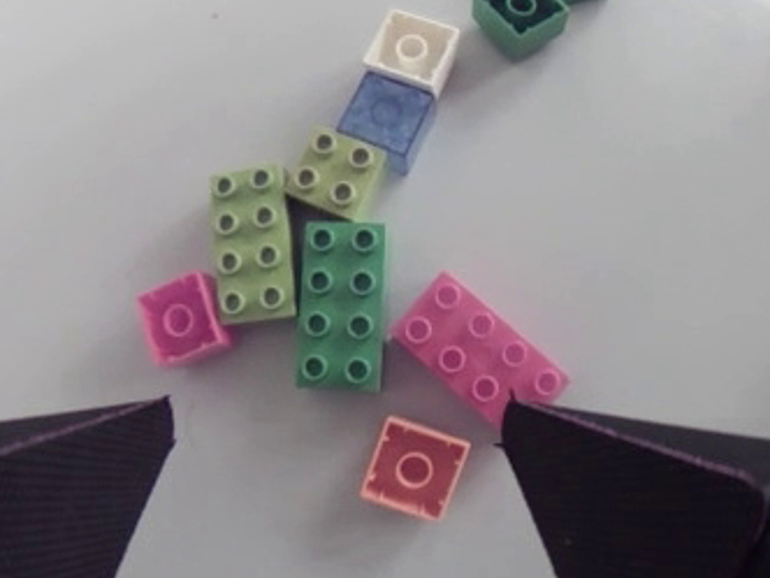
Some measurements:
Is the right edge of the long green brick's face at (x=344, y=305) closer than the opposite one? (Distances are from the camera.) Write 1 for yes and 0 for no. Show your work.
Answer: Normal (right, down, forward): (-0.10, -0.18, -0.98)
Result: 1
